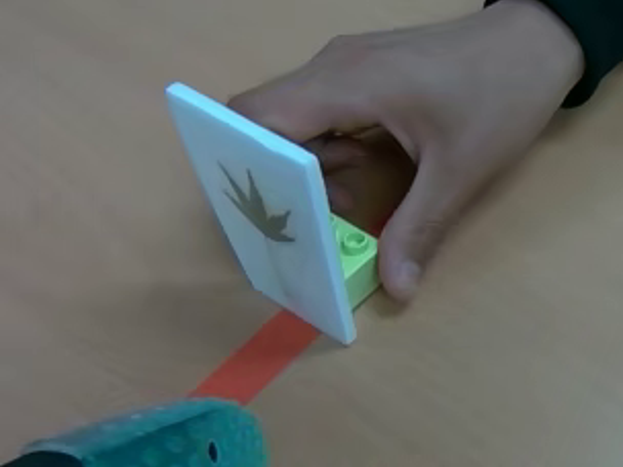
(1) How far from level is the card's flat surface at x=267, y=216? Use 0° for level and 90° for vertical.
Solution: 85°.
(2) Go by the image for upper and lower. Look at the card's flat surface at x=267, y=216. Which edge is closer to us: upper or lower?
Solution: The upper edge.
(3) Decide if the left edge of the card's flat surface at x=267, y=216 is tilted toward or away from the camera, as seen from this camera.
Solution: Away from the camera.
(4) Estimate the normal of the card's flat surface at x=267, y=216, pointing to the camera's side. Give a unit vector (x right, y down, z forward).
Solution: (-0.68, 0.60, -0.42)
